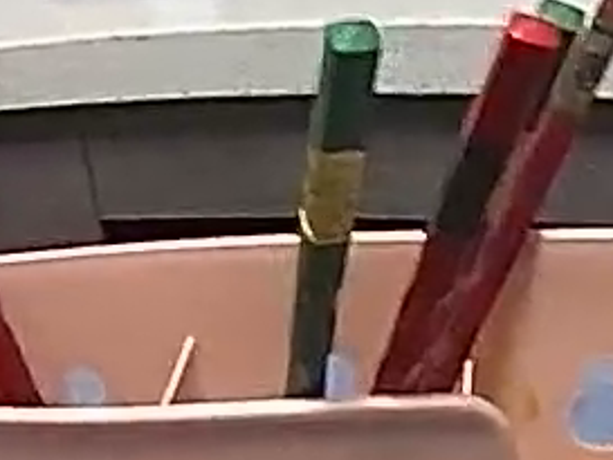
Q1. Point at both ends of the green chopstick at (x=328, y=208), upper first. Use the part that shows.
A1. (x=356, y=20) and (x=303, y=398)

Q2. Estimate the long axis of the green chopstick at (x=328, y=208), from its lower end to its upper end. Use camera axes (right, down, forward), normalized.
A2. (0.07, -0.67, -0.74)

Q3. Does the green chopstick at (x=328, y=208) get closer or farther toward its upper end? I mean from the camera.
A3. closer

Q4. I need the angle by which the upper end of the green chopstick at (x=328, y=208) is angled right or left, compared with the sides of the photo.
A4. right by 8°

